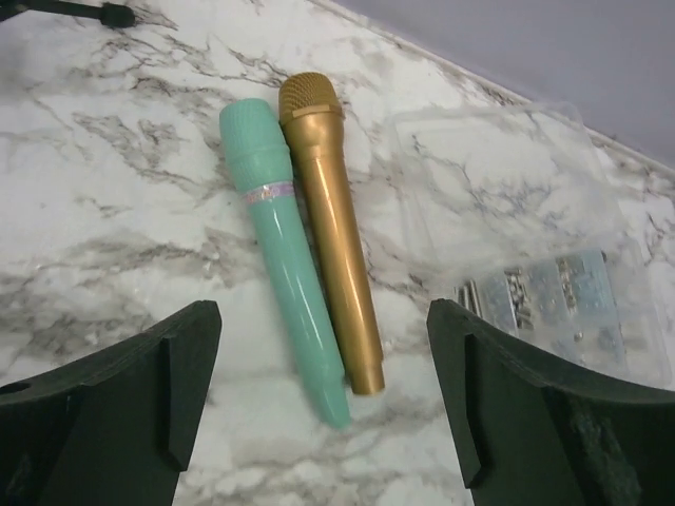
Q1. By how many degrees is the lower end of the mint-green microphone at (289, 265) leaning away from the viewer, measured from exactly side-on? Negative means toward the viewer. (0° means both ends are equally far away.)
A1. 1

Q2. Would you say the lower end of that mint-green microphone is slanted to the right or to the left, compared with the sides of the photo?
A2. right

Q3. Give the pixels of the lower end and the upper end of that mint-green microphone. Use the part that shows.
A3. (341, 427) and (238, 101)

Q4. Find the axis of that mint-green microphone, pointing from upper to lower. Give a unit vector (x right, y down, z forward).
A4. (0.30, 0.95, 0.03)

